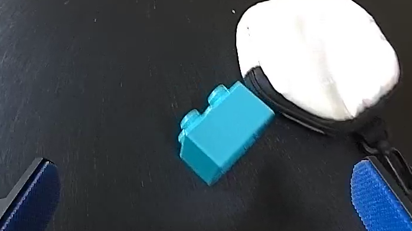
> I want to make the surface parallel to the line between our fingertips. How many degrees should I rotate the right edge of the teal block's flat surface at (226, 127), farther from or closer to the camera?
turn it closer to the camera by 5 deg
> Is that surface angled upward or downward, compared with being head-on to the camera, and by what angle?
up by 20 deg
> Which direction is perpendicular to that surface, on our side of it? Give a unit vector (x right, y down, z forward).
(0.10, -0.37, -0.92)
